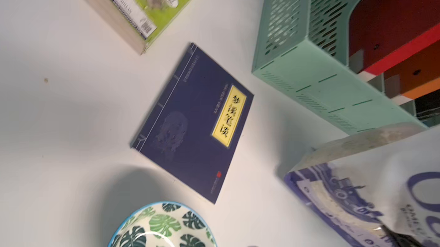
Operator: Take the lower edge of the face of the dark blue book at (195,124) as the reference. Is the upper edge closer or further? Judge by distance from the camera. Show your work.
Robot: Normal (right, down, forward): [0.60, -0.25, -0.76]
Result: Further.
